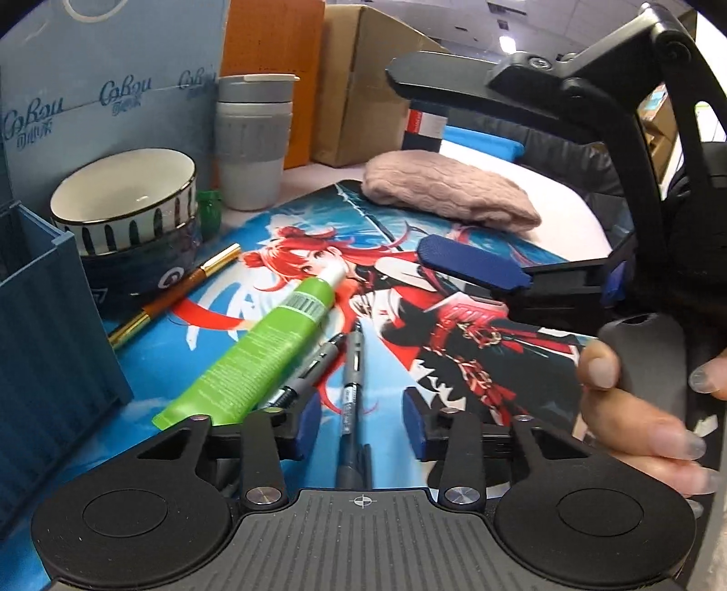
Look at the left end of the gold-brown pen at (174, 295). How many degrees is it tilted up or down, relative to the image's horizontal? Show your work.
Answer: Ends: left (111, 346); right (240, 247)
Result: 37 degrees down
